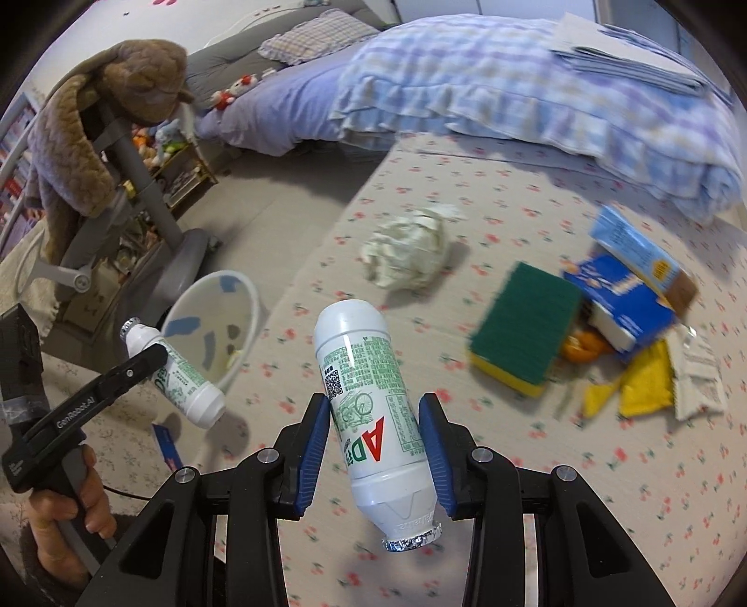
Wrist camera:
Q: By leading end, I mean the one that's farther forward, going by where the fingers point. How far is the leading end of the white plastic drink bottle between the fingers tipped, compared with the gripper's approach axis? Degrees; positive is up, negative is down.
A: 48
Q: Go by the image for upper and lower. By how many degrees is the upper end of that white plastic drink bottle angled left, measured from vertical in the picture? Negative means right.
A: 18
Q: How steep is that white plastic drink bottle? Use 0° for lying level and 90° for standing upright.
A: 4°
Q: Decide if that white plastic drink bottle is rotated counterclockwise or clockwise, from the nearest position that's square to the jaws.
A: counterclockwise
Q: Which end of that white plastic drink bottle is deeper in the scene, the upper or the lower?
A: the upper end
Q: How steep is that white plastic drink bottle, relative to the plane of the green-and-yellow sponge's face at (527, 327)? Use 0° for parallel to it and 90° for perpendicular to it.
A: 8°
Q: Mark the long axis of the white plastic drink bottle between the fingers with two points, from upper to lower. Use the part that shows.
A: (339, 301) and (417, 547)
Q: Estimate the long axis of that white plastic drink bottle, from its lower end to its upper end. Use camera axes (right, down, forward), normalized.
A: (-0.29, -0.81, 0.52)
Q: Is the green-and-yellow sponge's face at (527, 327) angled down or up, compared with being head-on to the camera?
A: up
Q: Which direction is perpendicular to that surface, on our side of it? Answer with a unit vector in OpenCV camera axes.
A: (-0.36, -0.53, -0.77)
